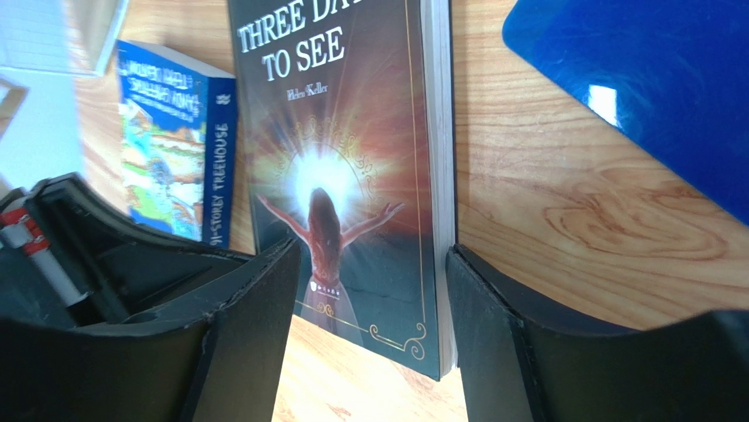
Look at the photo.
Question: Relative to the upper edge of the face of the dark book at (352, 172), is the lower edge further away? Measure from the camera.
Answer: Yes

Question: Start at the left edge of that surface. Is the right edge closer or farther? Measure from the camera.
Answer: Closer

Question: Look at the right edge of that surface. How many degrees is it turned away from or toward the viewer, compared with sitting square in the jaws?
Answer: Toward by 42°

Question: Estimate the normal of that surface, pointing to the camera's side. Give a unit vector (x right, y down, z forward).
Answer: (-0.67, 0.20, -0.71)

